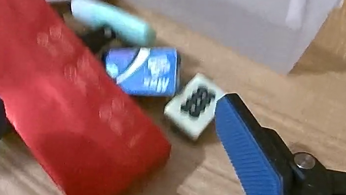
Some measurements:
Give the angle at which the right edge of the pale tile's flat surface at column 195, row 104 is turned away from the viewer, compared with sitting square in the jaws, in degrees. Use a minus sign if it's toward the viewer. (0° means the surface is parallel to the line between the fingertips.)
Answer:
-1
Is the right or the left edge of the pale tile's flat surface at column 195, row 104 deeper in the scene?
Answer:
right
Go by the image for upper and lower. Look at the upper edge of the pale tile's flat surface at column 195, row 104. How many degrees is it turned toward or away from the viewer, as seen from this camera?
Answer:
away by 30°
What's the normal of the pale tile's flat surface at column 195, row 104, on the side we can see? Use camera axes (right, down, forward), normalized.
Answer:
(0.15, -0.51, -0.85)
